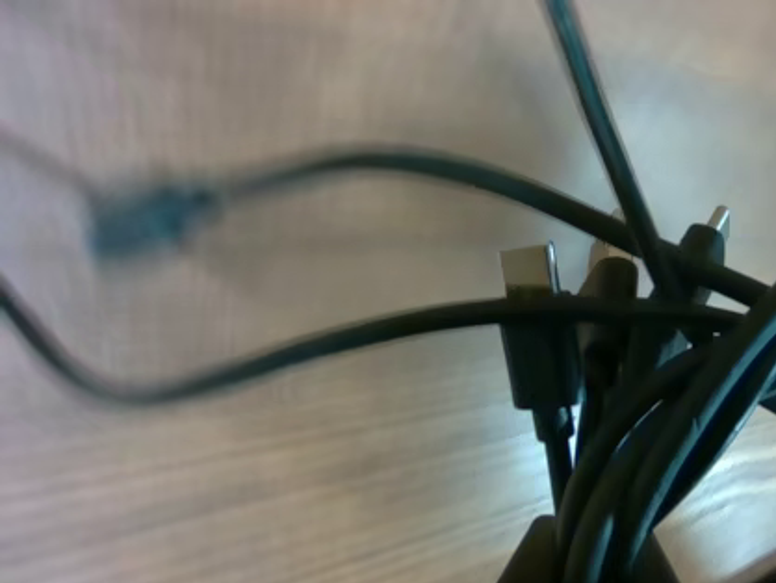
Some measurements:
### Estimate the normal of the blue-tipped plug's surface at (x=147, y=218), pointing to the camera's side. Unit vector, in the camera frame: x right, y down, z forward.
x=0.33, y=0.23, z=-0.92

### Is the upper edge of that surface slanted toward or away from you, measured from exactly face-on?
Toward

